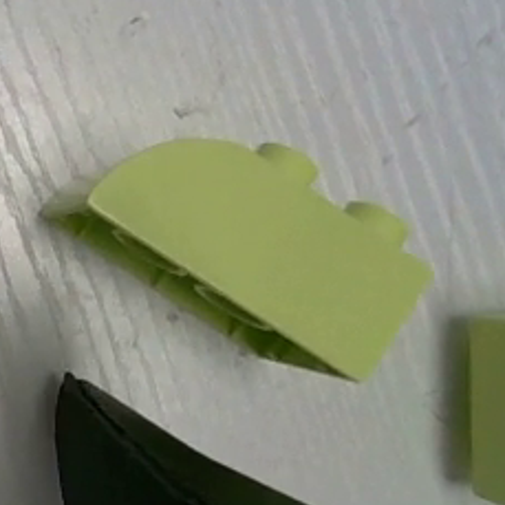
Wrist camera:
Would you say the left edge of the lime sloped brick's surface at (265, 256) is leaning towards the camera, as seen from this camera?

yes

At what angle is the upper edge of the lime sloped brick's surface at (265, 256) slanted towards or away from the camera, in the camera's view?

away by 1°

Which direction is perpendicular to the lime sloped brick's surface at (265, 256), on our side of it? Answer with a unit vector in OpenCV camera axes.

[0.41, -0.02, -0.91]

